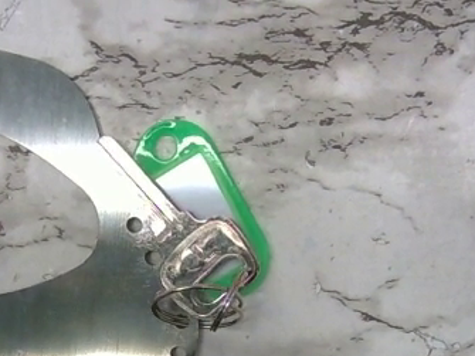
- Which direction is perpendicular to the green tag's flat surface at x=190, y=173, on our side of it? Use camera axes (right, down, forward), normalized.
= [-0.15, -0.08, -0.99]
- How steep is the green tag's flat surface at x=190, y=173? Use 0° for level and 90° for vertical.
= 1 deg
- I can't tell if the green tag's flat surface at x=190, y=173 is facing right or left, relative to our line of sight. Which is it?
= left
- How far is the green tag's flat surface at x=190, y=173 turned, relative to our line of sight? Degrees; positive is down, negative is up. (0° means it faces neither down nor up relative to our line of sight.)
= -5
